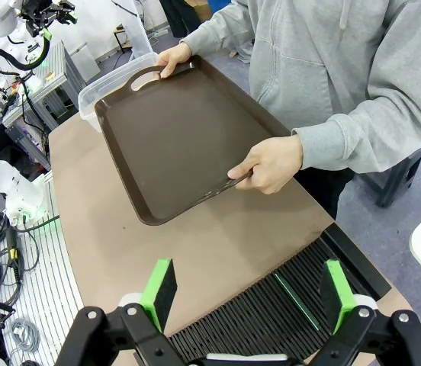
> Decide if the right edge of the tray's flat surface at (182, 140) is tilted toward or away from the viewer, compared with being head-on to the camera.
Toward the viewer.
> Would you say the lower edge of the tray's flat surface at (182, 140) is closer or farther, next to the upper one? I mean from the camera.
Closer.
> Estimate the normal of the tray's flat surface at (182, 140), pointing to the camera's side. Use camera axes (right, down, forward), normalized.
[-0.12, -0.54, -0.83]
